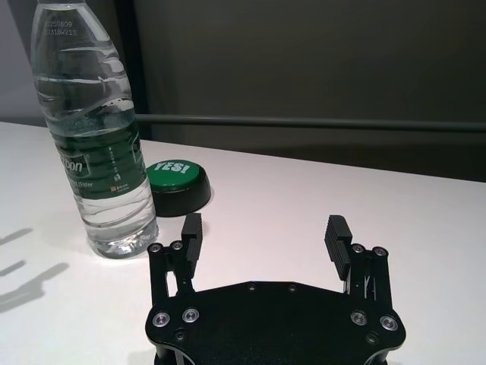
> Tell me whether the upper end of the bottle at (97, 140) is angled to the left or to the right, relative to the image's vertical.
to the left
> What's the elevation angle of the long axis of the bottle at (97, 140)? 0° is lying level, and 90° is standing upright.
87°
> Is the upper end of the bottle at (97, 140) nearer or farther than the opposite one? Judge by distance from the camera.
nearer
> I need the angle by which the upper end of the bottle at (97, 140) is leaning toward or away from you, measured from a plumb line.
3° away from me
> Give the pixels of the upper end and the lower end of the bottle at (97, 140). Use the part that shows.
(60, 0) and (128, 256)
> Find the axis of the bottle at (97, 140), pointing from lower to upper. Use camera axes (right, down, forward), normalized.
[-0.02, -0.88, -0.47]
